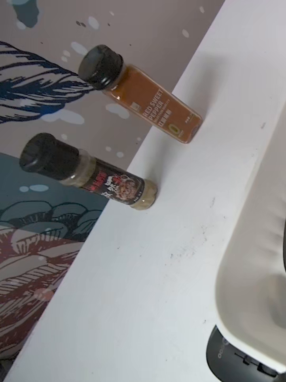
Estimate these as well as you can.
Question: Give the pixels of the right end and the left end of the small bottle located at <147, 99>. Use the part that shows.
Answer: <196, 132> and <84, 57>

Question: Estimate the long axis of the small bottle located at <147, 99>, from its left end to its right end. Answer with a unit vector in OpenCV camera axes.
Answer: [0.83, 0.36, 0.44]

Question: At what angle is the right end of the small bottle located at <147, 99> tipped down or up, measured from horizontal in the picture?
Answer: Down by 34 deg.

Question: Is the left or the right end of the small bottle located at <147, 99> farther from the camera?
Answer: The right end.

